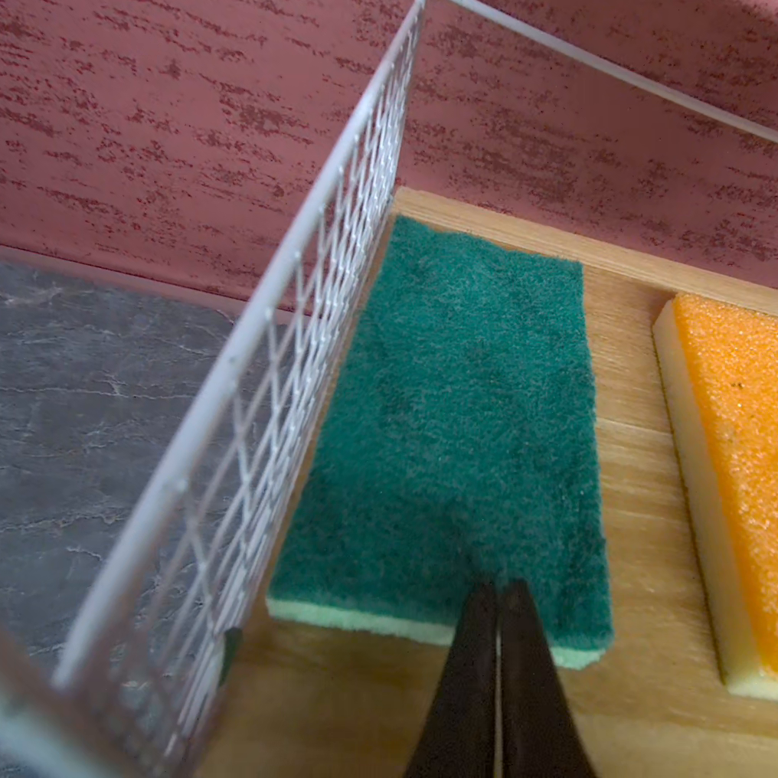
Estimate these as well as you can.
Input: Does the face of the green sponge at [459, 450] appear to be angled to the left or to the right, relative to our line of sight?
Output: Right.
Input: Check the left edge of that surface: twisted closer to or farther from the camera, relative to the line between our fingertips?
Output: Closer.
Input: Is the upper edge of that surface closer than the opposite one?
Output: No.
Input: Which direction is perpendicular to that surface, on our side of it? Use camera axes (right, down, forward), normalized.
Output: x=0.10, y=-0.60, z=-0.79
